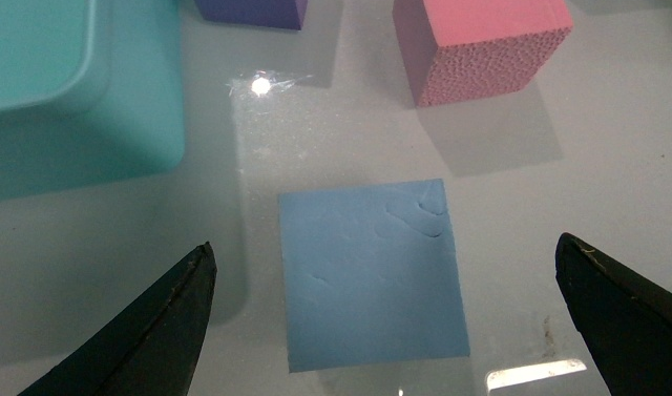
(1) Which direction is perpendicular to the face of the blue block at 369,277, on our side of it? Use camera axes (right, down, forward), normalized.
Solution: (-0.04, -0.25, -0.97)
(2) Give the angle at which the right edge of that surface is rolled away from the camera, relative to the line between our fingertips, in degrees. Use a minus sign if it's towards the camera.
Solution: -4
